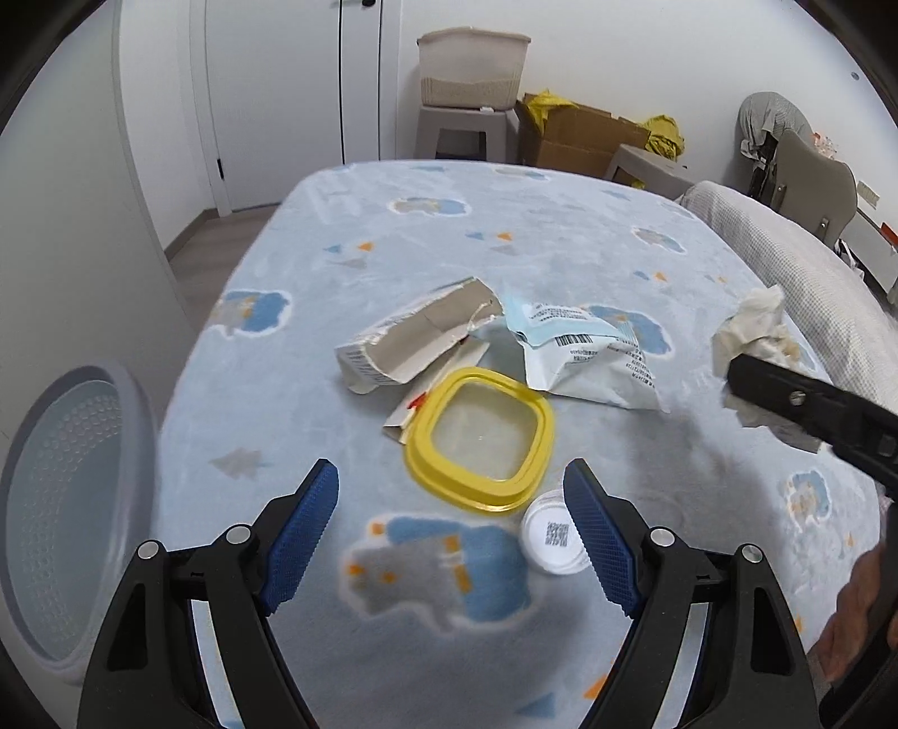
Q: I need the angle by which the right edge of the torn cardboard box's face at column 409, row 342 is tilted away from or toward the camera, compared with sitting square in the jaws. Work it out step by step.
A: Normal (right, down, forward): x=0.59, y=-0.09, z=-0.80
Line between the fingertips: x=1.00, y=0.01, z=0.01
Result: away by 36 degrees
